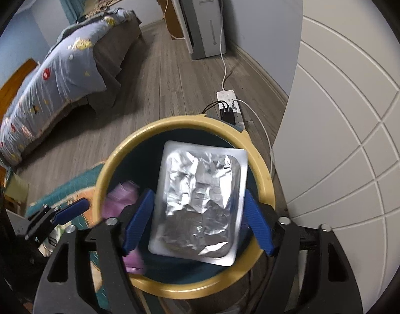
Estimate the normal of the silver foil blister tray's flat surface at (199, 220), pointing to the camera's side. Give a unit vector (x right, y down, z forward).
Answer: (0.01, -0.15, -0.99)
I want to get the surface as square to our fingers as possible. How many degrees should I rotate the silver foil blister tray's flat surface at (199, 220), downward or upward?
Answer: turn it 25° down
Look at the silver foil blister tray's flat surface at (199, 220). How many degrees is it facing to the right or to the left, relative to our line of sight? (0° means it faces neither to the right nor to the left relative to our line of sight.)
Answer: 0°
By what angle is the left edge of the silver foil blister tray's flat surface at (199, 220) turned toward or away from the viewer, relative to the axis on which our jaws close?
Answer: 0°
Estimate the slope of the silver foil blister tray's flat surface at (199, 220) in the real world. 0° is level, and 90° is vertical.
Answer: 22°
